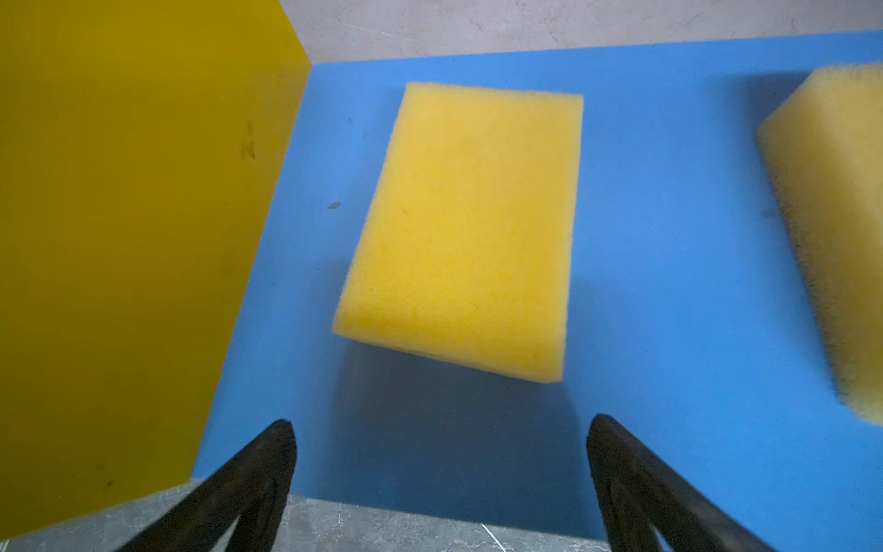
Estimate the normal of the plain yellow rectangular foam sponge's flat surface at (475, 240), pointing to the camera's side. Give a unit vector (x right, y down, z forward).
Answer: [-0.12, -0.31, -0.94]
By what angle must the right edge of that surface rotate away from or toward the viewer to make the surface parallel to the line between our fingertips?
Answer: Turn it away from the viewer by 7°
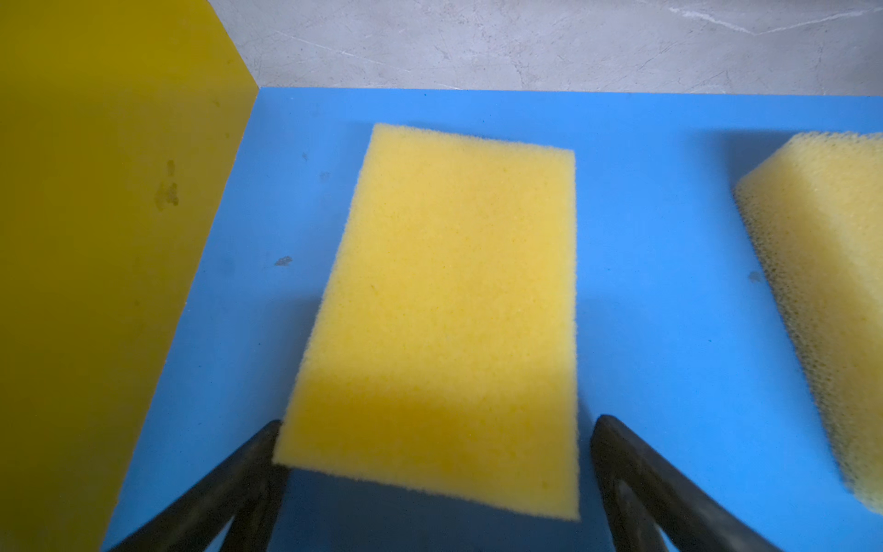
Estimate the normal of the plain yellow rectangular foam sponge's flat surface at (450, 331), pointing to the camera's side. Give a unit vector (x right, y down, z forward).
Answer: [0.00, -0.35, -0.94]
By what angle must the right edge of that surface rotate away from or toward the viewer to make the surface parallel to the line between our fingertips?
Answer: 0°
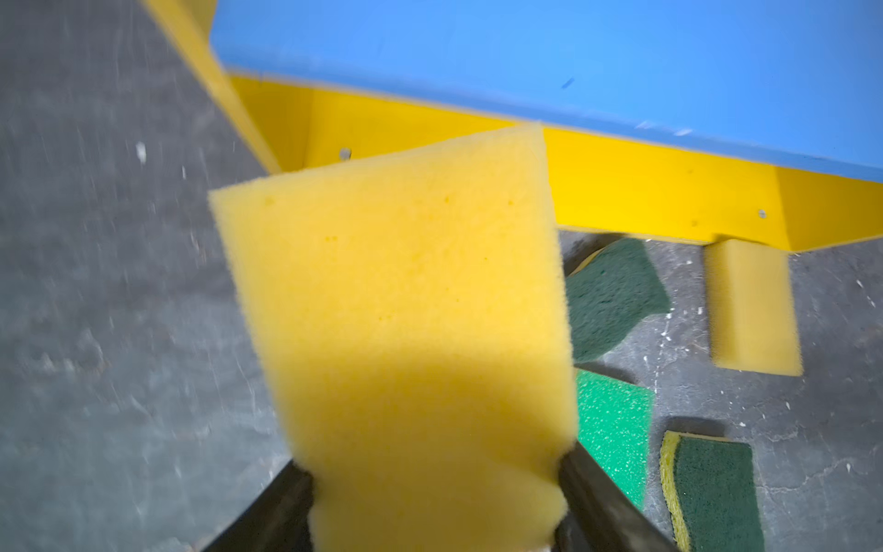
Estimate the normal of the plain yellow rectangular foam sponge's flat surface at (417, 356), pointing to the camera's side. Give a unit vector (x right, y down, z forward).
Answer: [0.08, 0.19, -0.98]
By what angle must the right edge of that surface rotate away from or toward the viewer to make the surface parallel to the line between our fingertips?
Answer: Turn it toward the viewer by 4°
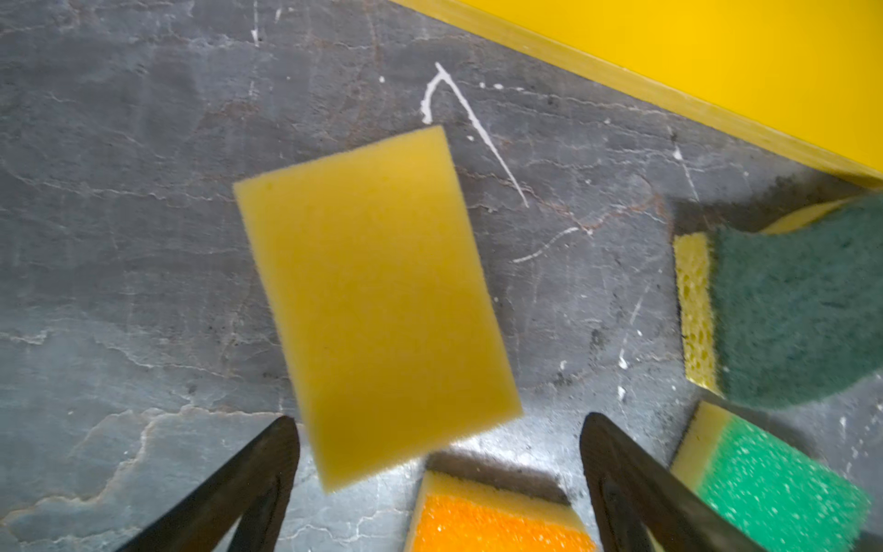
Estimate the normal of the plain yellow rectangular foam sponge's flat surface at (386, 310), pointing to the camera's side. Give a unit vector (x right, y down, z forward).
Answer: [0.10, 0.01, -0.99]
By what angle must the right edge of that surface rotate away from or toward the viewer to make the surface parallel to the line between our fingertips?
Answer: Turn it toward the viewer by 5°
